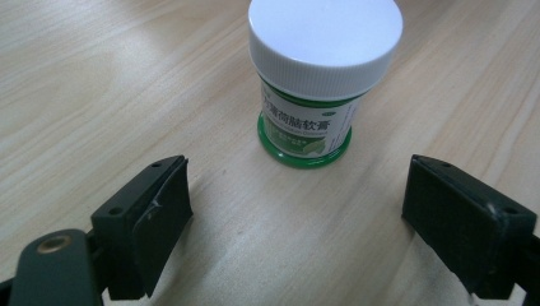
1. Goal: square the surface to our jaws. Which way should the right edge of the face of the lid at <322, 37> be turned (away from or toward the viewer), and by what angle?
turn it toward the viewer by 1 degree
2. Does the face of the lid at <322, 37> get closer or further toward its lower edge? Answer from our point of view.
closer
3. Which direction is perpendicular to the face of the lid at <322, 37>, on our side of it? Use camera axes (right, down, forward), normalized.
x=0.02, y=-0.43, z=-0.90
